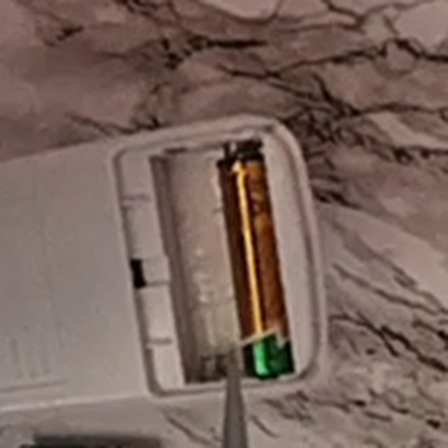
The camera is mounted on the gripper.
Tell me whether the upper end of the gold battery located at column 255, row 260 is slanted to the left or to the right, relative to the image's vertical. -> left
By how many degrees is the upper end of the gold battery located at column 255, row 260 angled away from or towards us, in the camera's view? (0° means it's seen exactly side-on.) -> 2 deg towards
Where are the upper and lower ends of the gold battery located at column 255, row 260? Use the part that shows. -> column 237, row 142 and column 271, row 379
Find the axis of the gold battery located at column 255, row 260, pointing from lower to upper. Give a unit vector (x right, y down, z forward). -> (-0.14, -0.99, 0.00)
